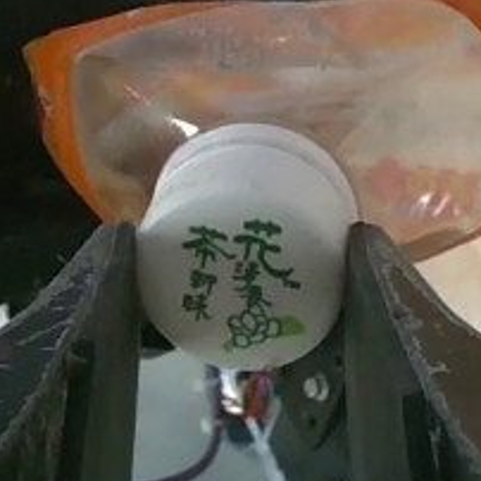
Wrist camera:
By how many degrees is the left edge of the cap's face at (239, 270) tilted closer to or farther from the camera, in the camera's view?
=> 10 deg farther
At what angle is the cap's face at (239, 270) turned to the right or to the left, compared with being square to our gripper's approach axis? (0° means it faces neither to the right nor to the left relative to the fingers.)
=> 9 deg left
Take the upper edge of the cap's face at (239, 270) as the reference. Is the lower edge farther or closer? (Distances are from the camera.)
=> Farther
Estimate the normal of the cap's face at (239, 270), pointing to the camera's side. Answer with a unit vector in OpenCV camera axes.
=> (-0.16, 0.34, -0.93)
